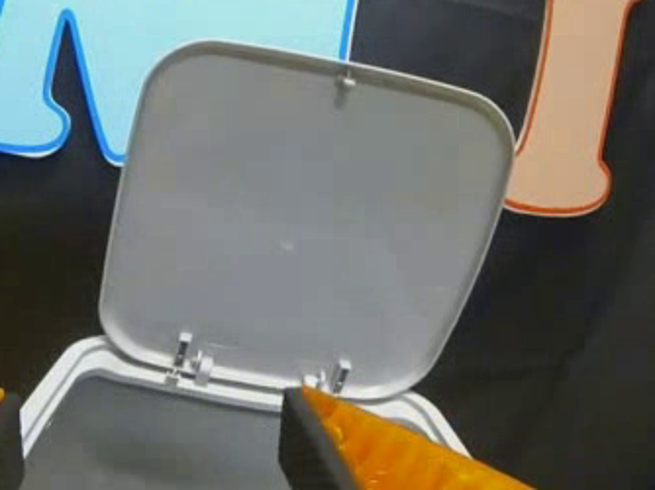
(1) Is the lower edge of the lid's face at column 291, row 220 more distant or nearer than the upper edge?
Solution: More distant.
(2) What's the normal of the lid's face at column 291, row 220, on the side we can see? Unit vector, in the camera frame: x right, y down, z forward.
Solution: [0.13, 0.37, -0.92]
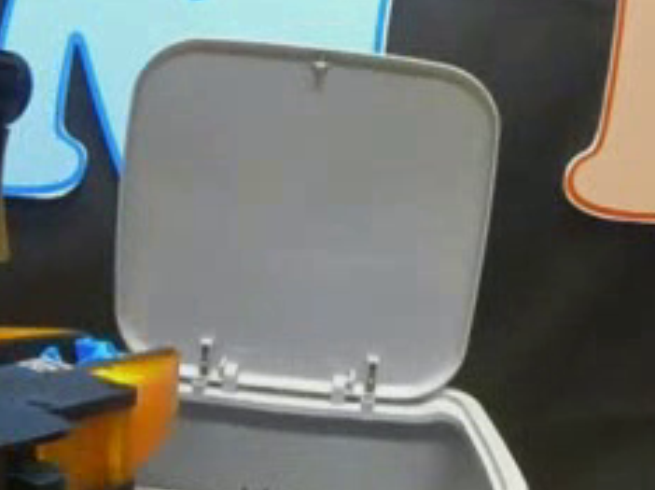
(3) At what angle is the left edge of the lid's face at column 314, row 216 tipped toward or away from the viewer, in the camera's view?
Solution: 0°.
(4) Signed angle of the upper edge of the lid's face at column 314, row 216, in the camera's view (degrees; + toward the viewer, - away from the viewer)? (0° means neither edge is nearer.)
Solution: 11
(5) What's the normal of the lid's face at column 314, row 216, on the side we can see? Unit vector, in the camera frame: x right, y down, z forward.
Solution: [0.01, 0.22, -0.97]
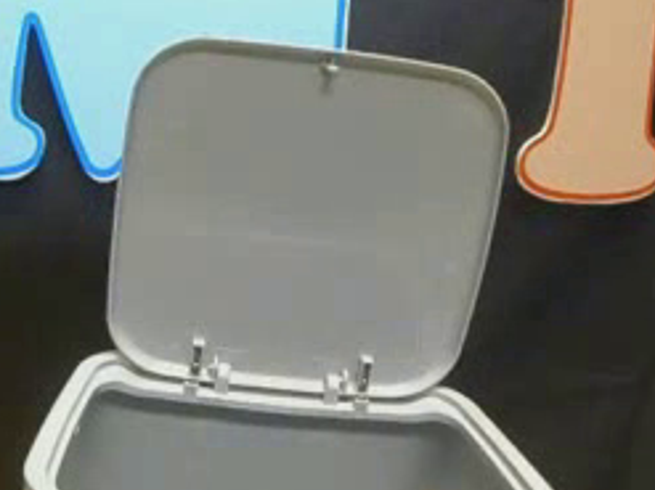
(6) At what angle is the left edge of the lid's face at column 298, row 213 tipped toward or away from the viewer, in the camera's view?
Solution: Toward by 5°.
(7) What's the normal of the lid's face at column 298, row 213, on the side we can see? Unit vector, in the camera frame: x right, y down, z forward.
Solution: [0.12, 0.30, -0.94]
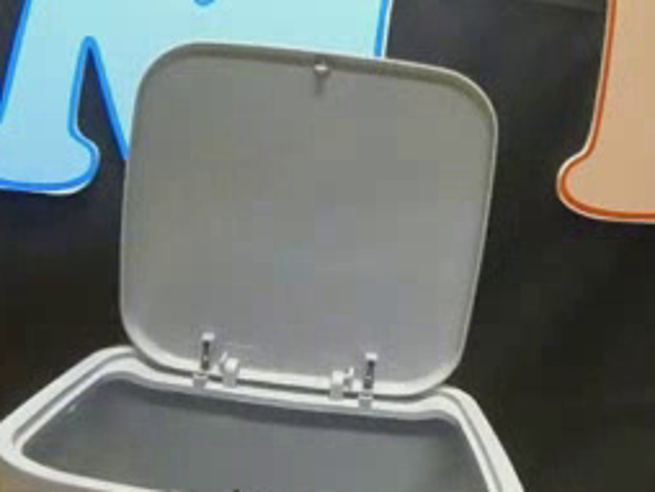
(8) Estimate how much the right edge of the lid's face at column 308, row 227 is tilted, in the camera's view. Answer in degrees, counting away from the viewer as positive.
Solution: -3
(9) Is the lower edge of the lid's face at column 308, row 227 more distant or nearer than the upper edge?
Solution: More distant.
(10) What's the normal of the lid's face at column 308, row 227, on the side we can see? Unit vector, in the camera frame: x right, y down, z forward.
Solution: [-0.02, 0.24, -0.97]
